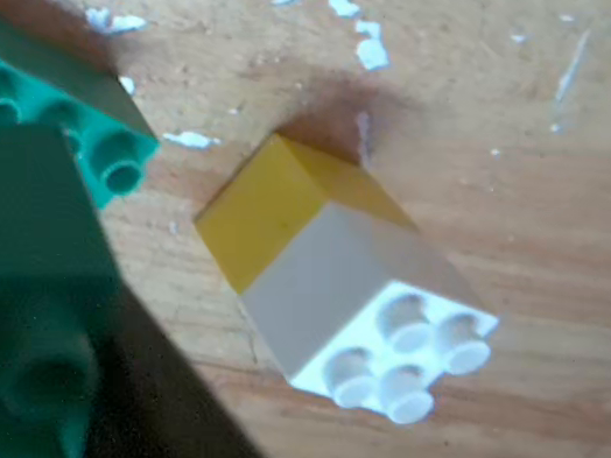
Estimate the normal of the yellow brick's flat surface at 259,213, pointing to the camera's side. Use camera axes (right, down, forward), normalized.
x=-0.60, y=-0.19, z=-0.78

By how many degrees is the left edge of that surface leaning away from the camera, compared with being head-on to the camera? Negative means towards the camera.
40

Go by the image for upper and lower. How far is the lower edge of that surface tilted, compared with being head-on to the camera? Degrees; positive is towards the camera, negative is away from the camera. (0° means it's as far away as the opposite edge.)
15

